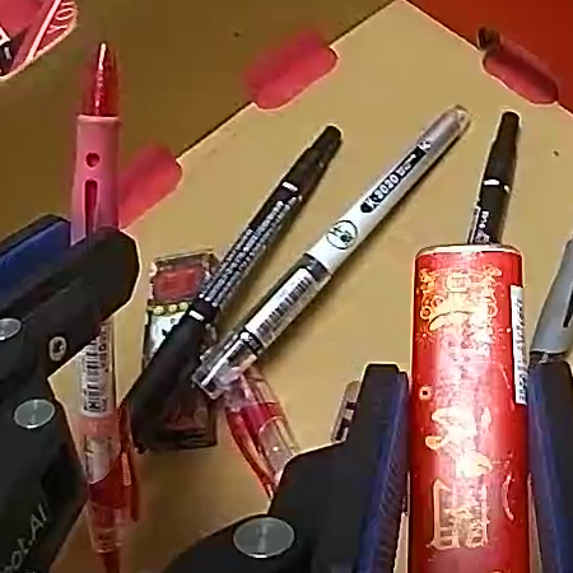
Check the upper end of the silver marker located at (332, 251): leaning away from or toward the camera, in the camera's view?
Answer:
Away from the camera
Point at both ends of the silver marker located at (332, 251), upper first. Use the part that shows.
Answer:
(464, 110) and (202, 392)
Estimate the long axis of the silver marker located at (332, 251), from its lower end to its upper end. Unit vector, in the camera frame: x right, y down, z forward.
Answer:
(0.66, -0.71, 0.25)
